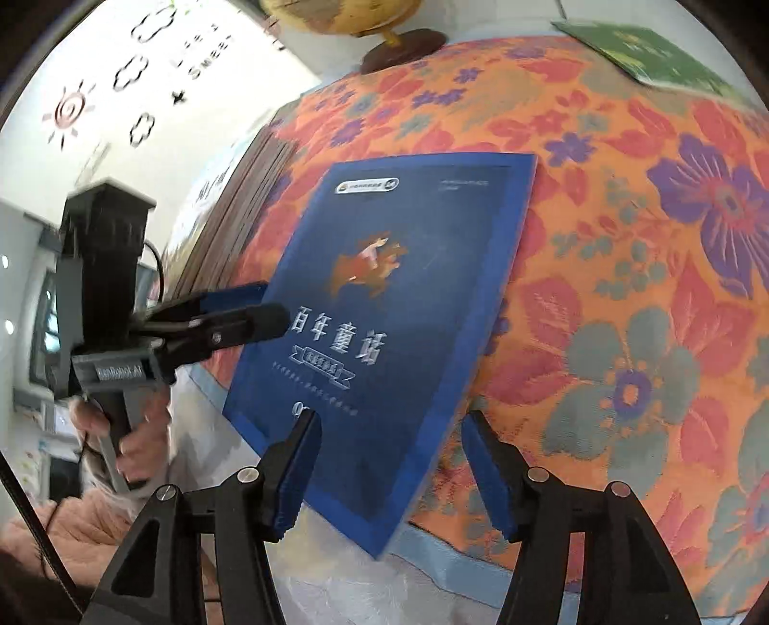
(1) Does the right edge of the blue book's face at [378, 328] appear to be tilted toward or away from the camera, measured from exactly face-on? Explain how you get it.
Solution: Normal (right, down, forward): x=-0.48, y=-0.34, z=-0.81
Result: toward
